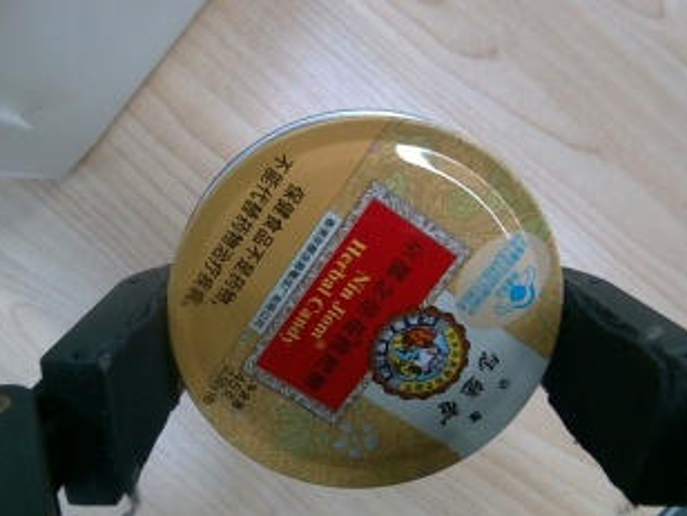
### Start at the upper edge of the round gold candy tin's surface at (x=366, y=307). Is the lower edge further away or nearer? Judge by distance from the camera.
further away

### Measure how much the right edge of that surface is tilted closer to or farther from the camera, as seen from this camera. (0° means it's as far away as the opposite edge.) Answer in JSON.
{"direction": "farther", "degrees": 6}

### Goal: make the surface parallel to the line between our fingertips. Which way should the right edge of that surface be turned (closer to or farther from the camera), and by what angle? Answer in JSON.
{"turn": "none", "degrees": 0}

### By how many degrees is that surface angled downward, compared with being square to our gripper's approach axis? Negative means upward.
-6

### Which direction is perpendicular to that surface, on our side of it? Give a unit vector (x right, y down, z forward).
x=0.05, y=0.19, z=-0.98

